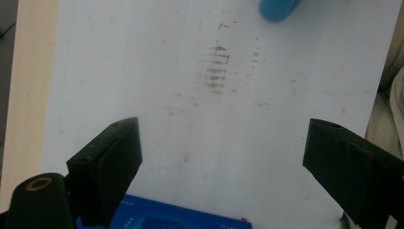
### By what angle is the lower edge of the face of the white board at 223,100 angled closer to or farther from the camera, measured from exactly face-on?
2 deg farther from the camera

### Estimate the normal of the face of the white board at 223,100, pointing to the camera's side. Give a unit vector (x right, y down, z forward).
x=-0.07, y=0.10, z=-0.99

